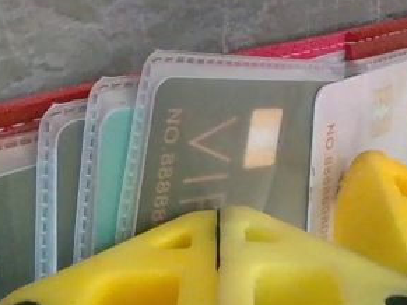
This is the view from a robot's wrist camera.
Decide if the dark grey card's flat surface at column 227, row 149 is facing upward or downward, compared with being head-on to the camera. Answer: Down.
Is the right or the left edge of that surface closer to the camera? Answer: Left.
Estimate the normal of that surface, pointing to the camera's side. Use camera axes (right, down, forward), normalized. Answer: x=0.57, y=0.29, z=-0.77
